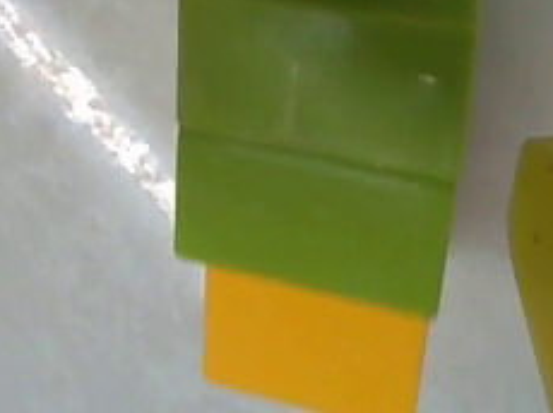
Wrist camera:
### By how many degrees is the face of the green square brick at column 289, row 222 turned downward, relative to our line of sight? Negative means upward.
40

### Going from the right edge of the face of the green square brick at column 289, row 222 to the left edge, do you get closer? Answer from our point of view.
no

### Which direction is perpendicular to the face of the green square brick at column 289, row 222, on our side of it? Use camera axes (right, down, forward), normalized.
[-0.22, 0.62, -0.75]

